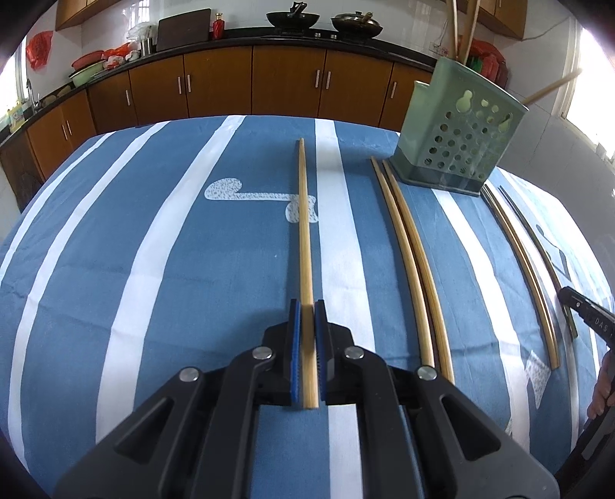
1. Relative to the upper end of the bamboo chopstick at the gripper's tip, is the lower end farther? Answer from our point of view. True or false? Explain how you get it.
Ends: lower (x=310, y=408); upper (x=301, y=138)
Axis, upper to lower (right, down, forward): [0.03, 0.77, -0.64]
Result: false
